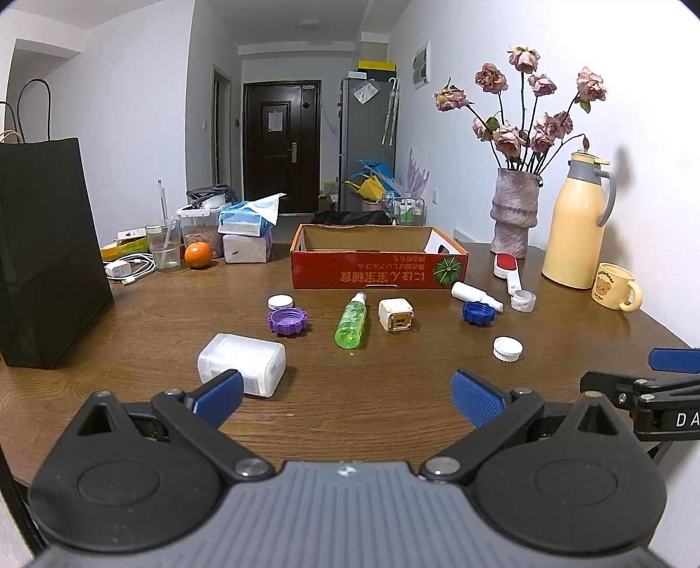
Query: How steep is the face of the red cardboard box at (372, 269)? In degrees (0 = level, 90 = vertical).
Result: 88 deg.
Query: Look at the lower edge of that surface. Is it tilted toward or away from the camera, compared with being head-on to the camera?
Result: Away.
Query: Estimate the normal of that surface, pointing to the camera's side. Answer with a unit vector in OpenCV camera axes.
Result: (0.06, 0.42, -0.90)
